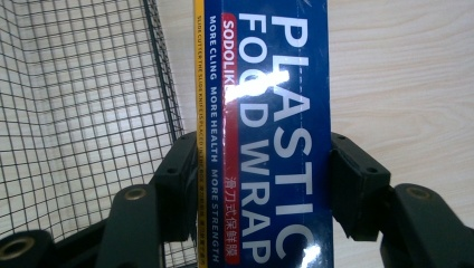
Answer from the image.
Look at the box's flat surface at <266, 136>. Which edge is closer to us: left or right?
left
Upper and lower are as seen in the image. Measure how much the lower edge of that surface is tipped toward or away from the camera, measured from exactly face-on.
3 degrees toward
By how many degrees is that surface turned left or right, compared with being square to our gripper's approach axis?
10 degrees right
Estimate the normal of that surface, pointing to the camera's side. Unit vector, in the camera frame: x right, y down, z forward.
(0.16, -0.06, -0.99)
